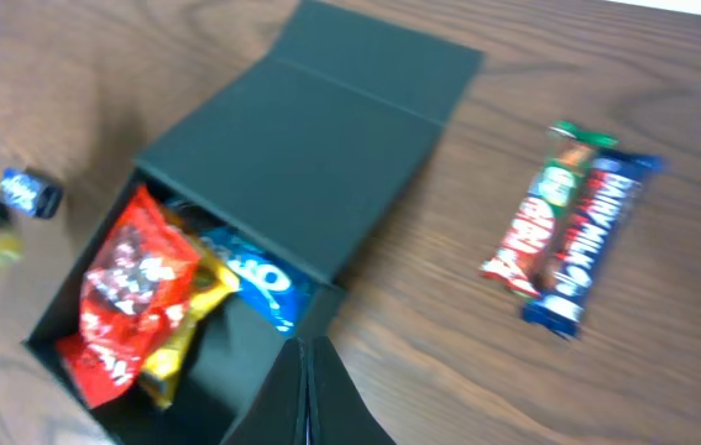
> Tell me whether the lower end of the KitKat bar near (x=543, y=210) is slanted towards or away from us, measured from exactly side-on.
towards
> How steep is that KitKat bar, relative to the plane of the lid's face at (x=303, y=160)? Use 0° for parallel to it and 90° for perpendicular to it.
26°
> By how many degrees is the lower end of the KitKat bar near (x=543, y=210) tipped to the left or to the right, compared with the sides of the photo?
left by 27°
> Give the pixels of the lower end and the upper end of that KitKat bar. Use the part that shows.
(x=504, y=287) and (x=586, y=127)
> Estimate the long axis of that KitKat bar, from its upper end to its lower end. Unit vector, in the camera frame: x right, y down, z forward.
[-0.48, 0.87, -0.11]
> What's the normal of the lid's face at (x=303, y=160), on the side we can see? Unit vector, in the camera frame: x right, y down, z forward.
[0.05, -0.57, -0.82]
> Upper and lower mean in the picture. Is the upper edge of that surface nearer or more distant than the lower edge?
more distant
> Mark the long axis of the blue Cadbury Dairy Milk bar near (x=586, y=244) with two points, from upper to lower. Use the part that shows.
(x=628, y=151) and (x=548, y=331)
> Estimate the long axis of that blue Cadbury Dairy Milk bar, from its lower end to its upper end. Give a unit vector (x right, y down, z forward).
[0.45, -0.88, 0.14]
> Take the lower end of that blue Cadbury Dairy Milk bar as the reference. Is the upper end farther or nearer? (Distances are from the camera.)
farther
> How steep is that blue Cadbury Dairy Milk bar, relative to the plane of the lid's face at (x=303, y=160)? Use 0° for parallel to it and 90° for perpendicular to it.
24°
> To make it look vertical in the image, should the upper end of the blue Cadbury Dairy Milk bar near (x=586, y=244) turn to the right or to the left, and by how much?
turn it left by 24°
